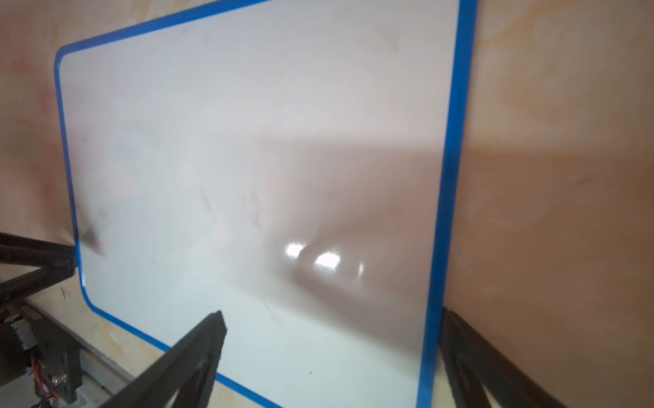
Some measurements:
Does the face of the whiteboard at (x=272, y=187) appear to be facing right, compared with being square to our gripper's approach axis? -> no
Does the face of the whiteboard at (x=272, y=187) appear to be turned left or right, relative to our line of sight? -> left
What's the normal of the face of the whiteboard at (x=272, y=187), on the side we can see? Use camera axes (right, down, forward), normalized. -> [-0.37, 0.15, -0.92]
